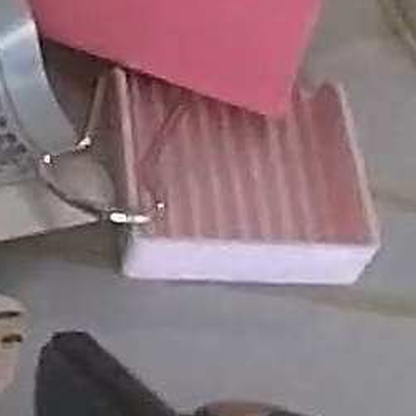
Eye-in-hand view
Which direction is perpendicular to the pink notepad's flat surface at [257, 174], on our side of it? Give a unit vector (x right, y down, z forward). x=0.22, y=-0.61, z=-0.76
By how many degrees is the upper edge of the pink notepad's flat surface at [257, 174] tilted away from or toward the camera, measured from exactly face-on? Away from the camera by 41°.
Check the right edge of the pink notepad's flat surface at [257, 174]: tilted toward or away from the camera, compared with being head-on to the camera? Away from the camera.
